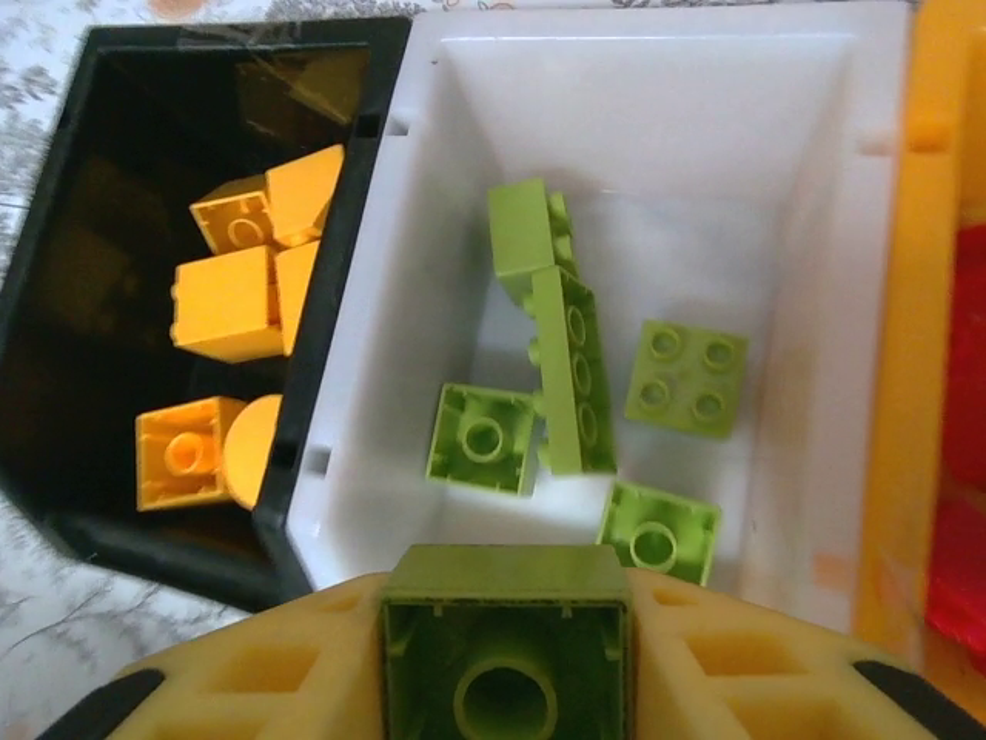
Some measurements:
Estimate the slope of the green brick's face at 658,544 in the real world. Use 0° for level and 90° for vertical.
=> 5 degrees
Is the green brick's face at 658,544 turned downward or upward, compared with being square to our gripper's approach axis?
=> Upward
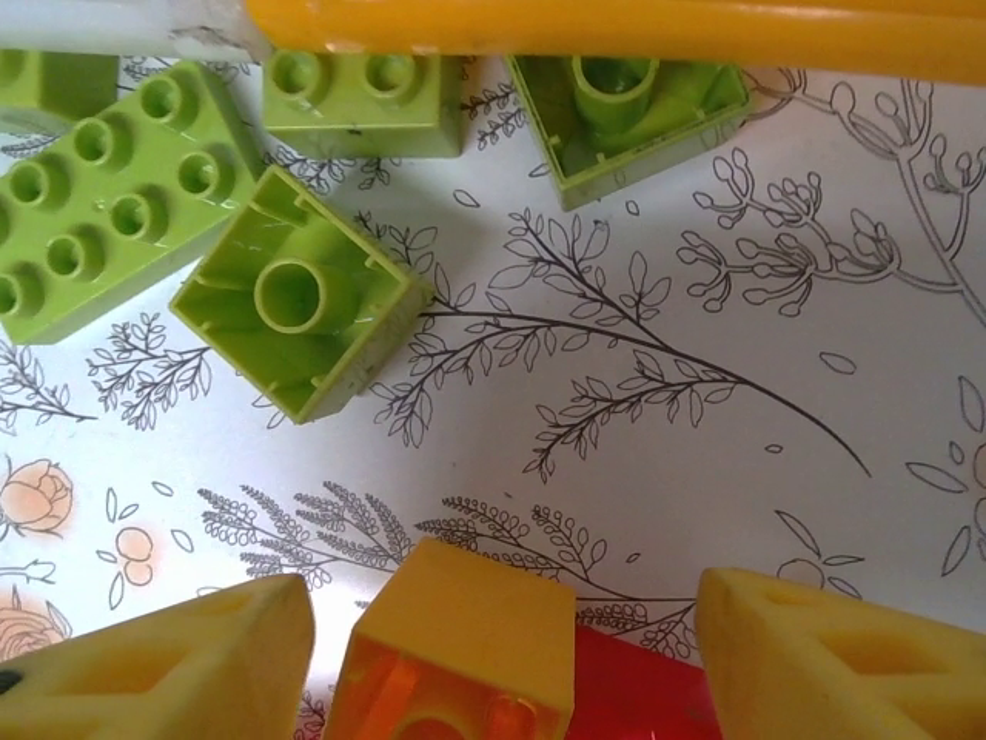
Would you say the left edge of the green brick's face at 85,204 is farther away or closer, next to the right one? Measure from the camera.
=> Farther away
